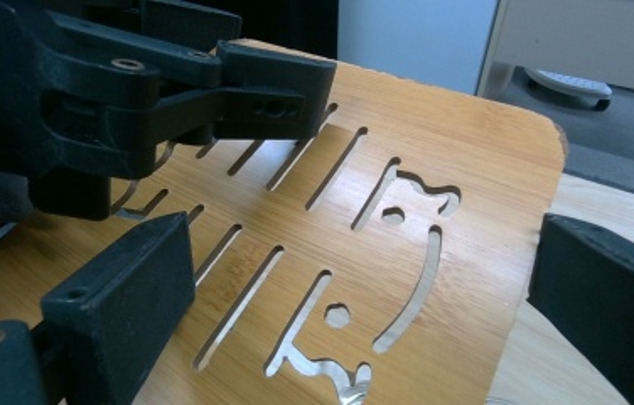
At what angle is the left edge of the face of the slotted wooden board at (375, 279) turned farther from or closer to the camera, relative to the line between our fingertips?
10 deg farther

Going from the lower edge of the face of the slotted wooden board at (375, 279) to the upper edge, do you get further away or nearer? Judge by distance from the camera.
further away

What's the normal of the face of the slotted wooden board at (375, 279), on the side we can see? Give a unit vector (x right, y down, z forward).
(-0.18, -0.47, -0.86)

